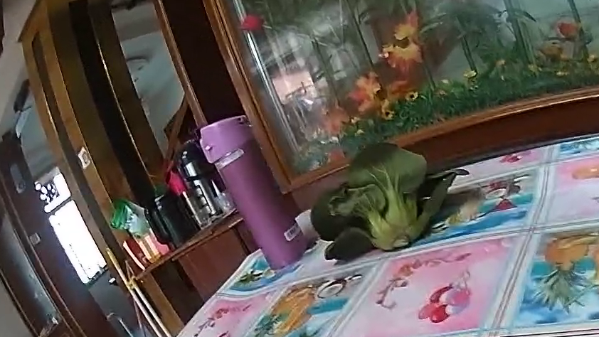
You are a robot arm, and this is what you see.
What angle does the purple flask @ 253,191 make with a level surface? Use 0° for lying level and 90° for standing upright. 89 degrees
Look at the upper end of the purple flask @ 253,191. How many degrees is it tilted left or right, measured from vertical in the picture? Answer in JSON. {"direction": "left", "degrees": 27}
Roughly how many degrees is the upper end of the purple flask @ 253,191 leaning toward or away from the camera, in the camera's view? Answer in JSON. {"direction": "toward", "degrees": 4}
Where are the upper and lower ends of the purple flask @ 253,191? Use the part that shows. 218,117 and 292,263
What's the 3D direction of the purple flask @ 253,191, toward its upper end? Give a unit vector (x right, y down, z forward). [-0.45, -0.89, -0.07]
